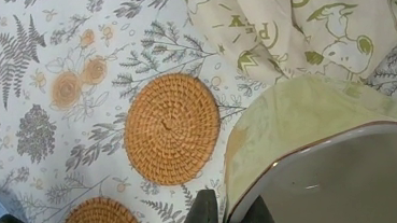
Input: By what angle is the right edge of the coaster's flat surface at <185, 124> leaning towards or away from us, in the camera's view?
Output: 32 deg towards
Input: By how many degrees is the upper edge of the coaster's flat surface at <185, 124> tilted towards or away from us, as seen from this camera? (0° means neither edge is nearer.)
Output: 8 deg away
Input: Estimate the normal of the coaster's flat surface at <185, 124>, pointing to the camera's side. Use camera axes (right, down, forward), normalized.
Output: (-0.50, -0.14, -0.85)
